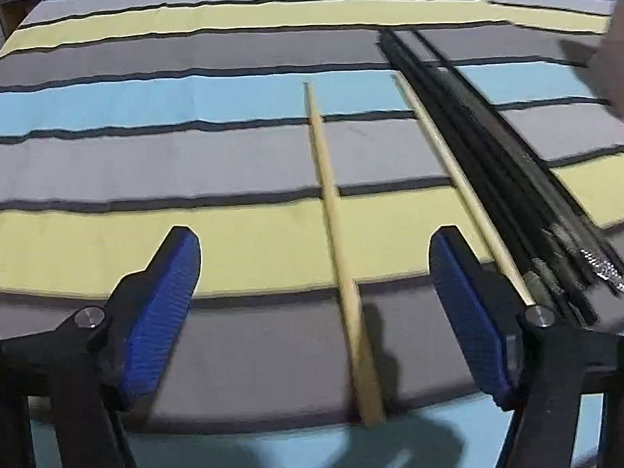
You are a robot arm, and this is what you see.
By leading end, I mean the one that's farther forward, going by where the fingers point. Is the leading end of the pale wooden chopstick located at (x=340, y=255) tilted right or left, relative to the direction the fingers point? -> left
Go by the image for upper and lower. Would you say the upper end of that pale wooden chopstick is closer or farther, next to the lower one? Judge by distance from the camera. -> farther
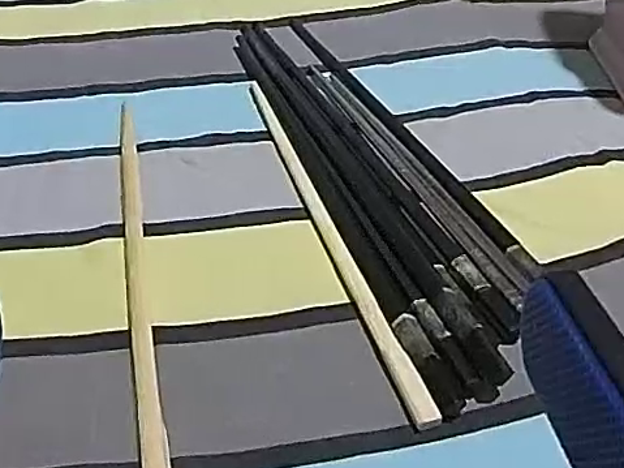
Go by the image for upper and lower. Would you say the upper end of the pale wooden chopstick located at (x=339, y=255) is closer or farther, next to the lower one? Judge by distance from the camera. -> farther
